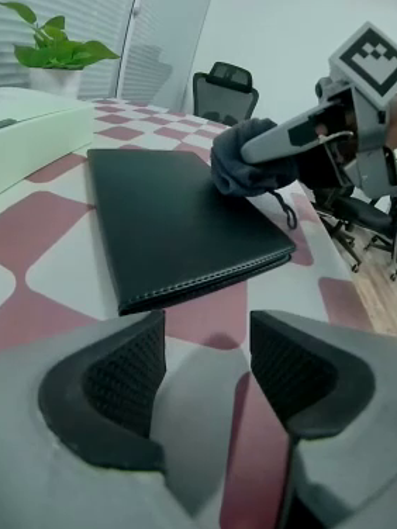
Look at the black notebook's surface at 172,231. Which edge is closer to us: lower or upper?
Lower
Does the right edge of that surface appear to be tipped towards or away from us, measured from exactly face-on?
Away
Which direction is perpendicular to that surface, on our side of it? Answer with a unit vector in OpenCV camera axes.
(0.22, -0.65, -0.73)
